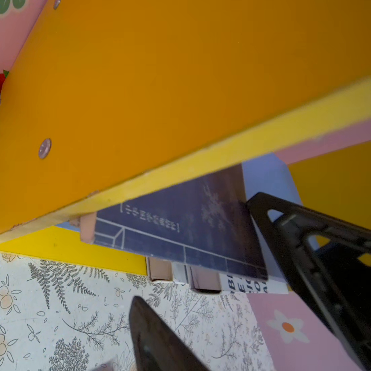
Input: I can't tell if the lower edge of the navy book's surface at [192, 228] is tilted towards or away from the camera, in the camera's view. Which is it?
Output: Towards.
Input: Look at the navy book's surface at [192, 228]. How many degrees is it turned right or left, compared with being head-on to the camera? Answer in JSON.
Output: {"direction": "right", "degrees": 64}
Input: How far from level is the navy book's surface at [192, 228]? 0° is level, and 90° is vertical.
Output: 5 deg.
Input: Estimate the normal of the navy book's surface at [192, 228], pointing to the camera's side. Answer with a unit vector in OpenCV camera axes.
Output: [0.88, -0.21, -0.42]
